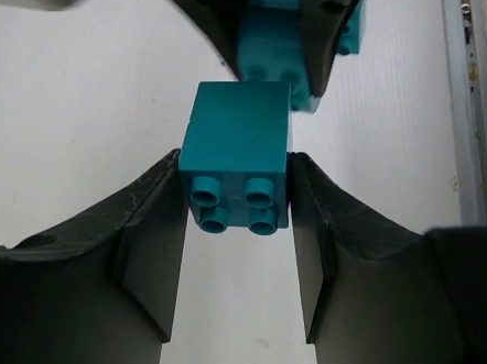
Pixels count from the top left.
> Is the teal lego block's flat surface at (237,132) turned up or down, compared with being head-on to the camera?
up
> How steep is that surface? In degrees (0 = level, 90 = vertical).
30 degrees
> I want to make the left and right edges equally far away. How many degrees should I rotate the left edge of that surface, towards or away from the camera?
turn it 8 degrees towards the camera
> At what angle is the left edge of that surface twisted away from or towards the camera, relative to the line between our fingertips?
4 degrees away from the camera
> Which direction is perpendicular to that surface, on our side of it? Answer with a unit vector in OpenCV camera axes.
(-0.09, -0.56, -0.82)
